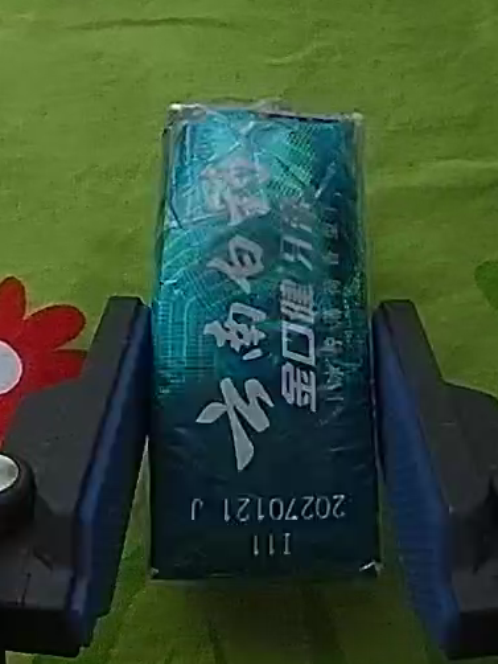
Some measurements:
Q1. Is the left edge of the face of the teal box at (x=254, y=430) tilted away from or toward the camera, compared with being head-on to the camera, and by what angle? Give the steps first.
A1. Normal (right, down, forward): x=0.04, y=-0.15, z=-0.99
Result: 3° toward.

